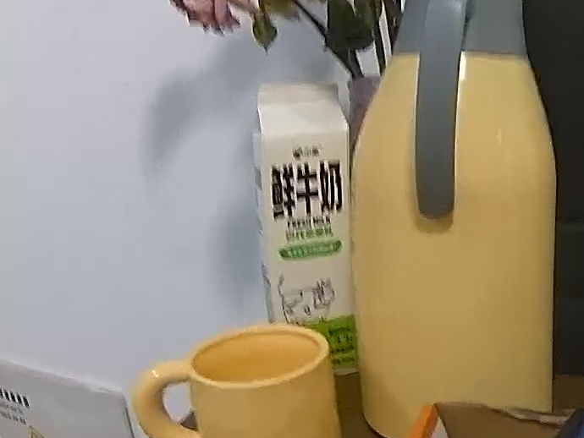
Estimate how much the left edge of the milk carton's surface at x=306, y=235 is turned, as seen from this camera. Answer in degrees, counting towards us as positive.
8
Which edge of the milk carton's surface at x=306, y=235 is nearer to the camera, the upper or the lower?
Upper
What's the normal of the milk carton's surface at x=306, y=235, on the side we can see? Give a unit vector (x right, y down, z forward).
(0.11, 0.16, -0.98)
